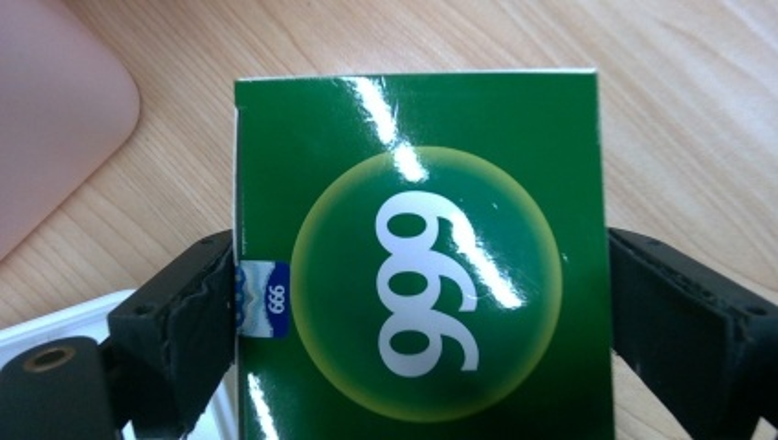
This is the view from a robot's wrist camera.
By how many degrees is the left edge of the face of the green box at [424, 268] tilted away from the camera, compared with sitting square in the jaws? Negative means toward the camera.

2

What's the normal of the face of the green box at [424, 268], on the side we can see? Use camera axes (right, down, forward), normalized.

[-0.03, -0.01, -1.00]

